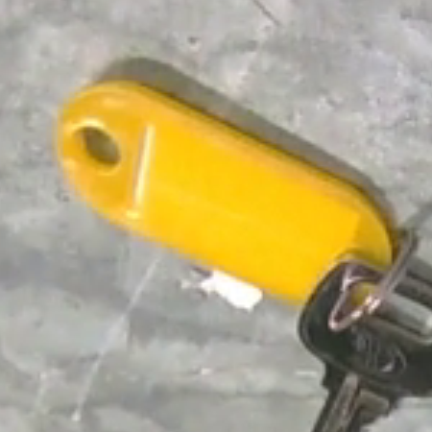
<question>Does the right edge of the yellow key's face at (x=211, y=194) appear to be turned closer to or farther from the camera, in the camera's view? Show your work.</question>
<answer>Normal (right, down, forward): [-0.35, 0.41, -0.84]
Result: Closer to the camera</answer>
